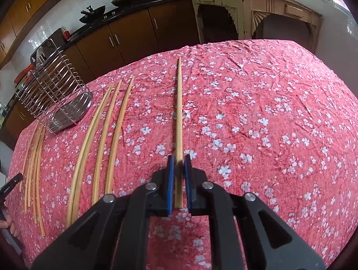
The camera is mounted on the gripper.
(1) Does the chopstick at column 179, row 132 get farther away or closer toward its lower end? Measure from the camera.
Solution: Closer
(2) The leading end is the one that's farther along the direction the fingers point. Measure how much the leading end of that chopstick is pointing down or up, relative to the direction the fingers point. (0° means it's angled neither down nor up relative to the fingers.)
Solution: 37° up
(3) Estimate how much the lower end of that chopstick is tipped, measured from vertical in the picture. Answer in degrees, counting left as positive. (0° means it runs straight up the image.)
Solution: 0
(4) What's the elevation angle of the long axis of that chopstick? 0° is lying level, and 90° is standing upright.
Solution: 1°
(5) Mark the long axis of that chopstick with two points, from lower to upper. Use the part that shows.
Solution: column 178, row 208 and column 179, row 56
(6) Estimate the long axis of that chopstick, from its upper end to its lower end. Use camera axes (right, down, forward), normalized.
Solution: [-0.01, 0.83, -0.56]
